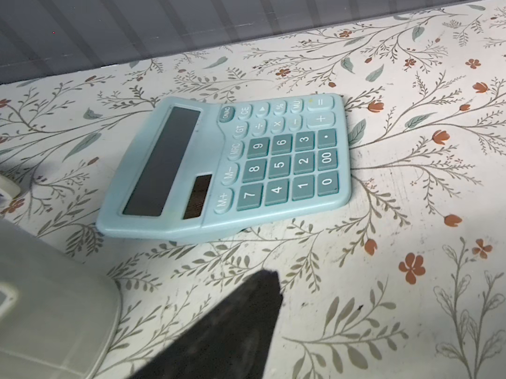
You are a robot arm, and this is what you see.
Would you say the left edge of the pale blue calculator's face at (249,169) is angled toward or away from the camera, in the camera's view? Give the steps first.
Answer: Normal (right, down, forward): (-0.28, -0.60, -0.75)
Result: Away
